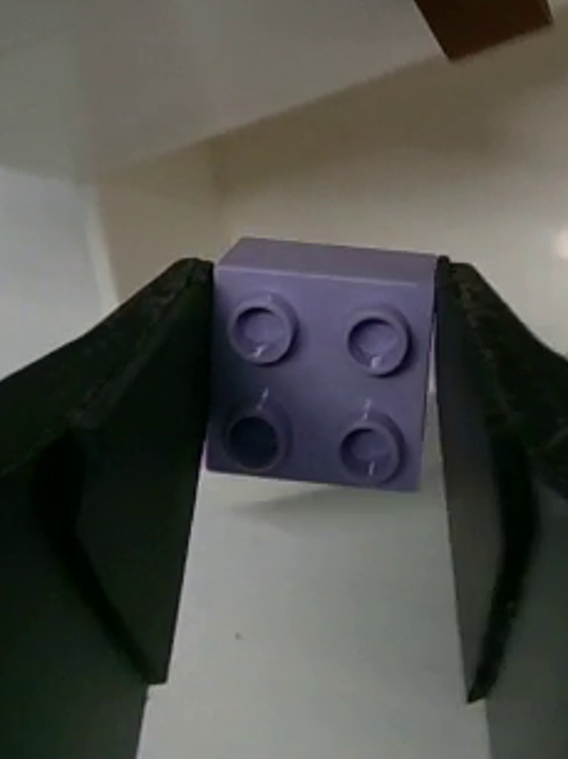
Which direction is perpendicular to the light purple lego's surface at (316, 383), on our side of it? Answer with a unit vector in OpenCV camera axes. (-0.17, 0.34, -0.92)
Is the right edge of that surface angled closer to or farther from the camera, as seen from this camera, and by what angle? 8° closer
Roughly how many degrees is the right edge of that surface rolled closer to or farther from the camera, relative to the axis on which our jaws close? 5° closer
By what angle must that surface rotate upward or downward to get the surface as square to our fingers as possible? Turn it 42° down
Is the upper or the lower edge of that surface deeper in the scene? Lower
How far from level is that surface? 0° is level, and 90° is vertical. 24°
